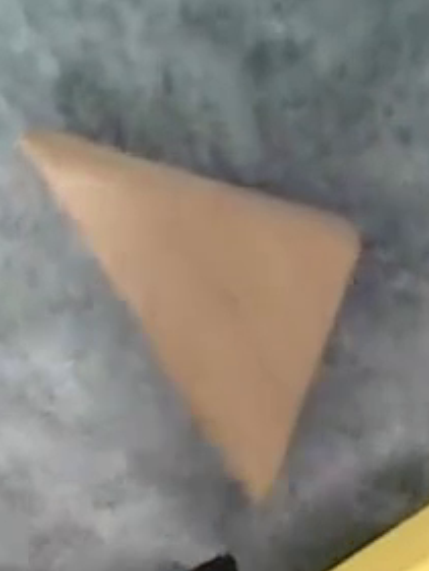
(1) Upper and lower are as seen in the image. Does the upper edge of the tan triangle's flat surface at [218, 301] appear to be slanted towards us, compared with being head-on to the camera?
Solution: yes
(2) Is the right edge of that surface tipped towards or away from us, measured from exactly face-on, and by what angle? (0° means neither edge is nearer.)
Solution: 5° towards
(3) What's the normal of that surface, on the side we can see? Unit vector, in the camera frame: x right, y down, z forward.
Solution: (-0.09, 0.36, -0.93)
